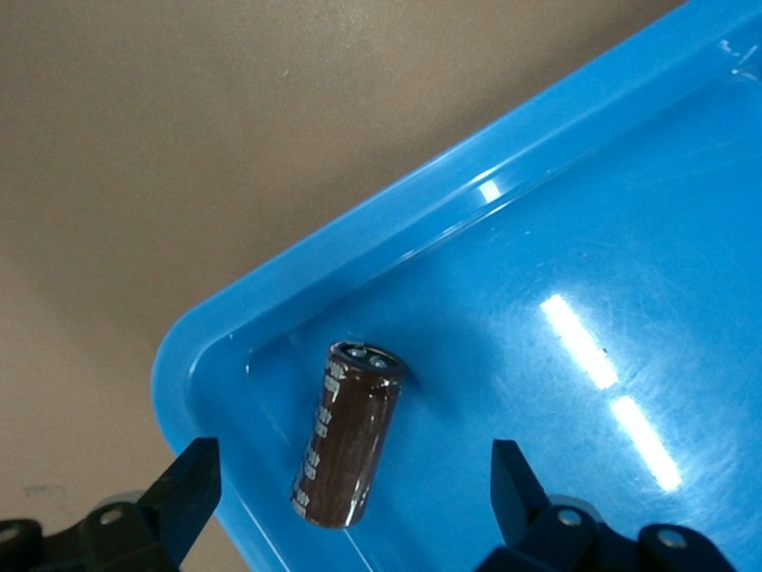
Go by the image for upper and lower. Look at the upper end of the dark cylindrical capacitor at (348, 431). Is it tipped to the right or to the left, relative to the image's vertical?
Right

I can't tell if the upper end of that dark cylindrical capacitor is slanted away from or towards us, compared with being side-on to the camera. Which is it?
Towards

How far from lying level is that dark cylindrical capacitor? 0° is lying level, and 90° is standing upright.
1 degree

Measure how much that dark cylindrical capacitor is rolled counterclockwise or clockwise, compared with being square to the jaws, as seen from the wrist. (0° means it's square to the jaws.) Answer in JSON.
{"direction": "CW", "degrees": 19}

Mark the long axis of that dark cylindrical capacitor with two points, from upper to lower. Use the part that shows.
(375, 347) and (318, 524)

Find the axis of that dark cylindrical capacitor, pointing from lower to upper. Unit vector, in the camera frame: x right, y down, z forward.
x=0.30, y=-0.94, z=-0.17

